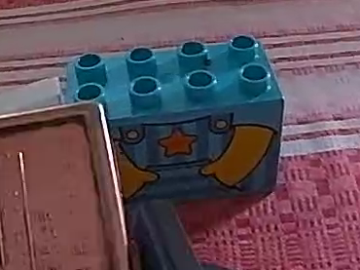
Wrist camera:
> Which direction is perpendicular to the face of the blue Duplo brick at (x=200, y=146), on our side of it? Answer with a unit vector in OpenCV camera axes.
x=0.12, y=0.61, z=-0.78
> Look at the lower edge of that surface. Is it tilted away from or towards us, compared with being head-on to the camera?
away from us
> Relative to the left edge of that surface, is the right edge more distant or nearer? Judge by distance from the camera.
more distant
